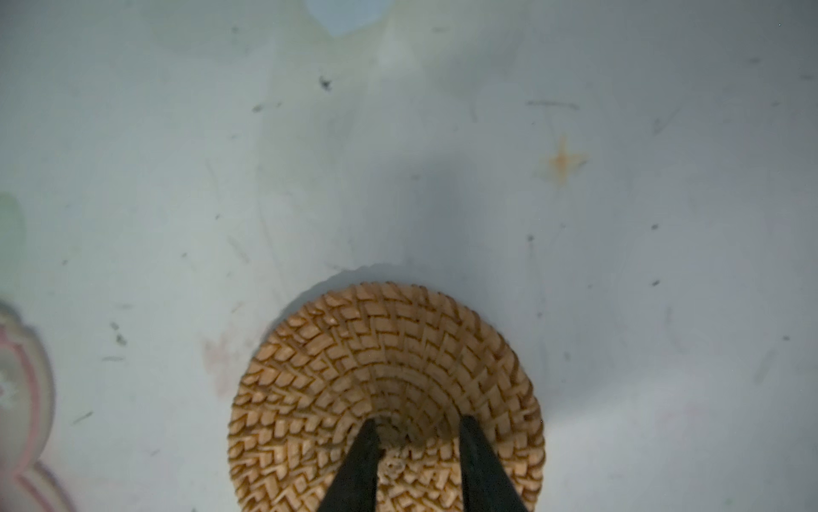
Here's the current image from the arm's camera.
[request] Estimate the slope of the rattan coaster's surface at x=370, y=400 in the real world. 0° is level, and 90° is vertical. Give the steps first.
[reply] Normal (right, down, forward): [-0.02, 0.01, -1.00]
Up: [-0.05, 0.02, -1.00]
Result: 2 degrees.
